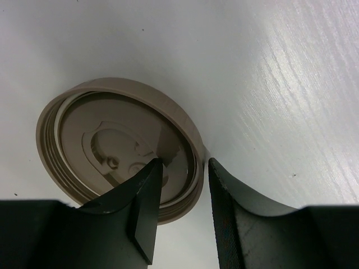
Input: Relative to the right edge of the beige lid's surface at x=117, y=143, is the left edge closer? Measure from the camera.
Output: Nope.
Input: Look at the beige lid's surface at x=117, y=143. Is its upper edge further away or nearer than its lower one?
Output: Nearer.
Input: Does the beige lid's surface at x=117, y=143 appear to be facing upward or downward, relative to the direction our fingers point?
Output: Upward.
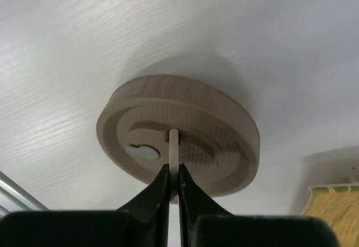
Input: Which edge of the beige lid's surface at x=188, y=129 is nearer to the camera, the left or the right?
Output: The right edge.
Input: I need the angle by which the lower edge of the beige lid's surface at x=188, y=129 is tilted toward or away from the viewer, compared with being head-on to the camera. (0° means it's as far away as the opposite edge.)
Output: Away from the viewer by 47 degrees.
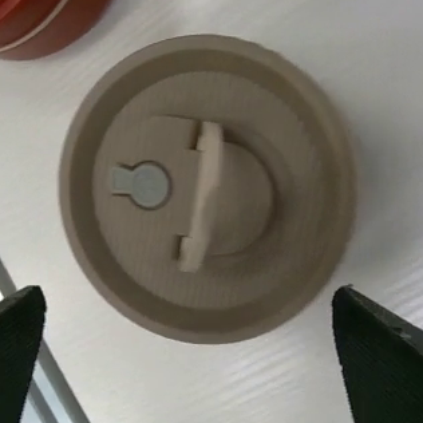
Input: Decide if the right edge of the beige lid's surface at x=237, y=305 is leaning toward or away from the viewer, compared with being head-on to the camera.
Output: Toward the viewer.
